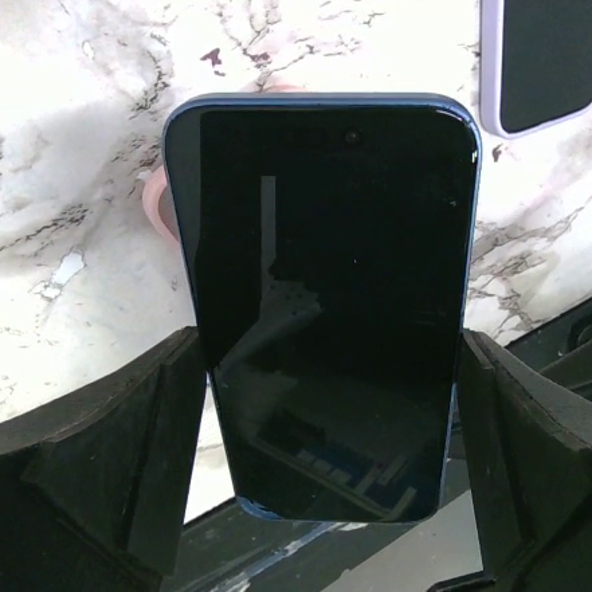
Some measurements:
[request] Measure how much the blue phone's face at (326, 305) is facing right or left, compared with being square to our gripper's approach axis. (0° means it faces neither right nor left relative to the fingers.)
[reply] 2 degrees left
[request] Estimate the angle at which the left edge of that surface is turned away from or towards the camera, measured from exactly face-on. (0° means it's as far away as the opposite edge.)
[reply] 6 degrees away
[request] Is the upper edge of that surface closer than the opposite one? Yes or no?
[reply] yes
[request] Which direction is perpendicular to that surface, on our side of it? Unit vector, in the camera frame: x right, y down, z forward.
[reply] (-0.13, 0.54, -0.83)
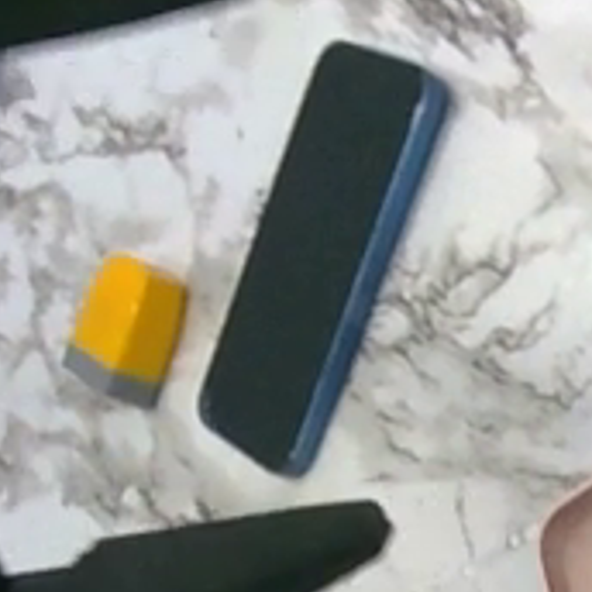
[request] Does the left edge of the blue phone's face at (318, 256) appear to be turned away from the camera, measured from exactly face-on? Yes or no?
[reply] yes
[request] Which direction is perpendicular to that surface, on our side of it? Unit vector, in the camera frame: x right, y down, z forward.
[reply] (-0.80, -0.26, -0.54)
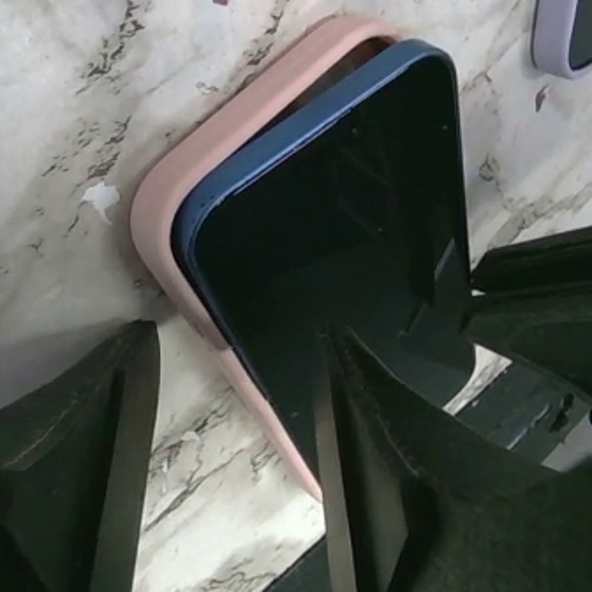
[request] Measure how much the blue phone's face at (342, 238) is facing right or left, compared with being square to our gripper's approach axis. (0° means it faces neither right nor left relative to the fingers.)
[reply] 36 degrees right
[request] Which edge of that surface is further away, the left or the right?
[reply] right
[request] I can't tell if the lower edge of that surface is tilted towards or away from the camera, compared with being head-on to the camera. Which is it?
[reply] away
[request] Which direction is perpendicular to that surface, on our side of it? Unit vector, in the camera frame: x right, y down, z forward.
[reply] (0.60, 0.51, -0.61)
